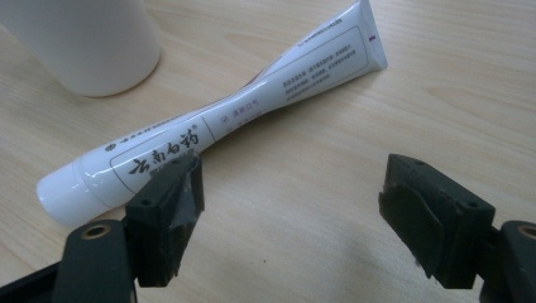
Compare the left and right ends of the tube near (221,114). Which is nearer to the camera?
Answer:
left
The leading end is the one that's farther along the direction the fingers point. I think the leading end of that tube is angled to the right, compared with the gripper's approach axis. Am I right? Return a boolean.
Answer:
true
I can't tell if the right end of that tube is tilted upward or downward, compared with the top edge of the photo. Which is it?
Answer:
up
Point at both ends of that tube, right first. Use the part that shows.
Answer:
(379,29) and (45,209)
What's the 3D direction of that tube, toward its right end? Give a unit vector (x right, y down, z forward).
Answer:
x=0.83, y=-0.50, z=0.24
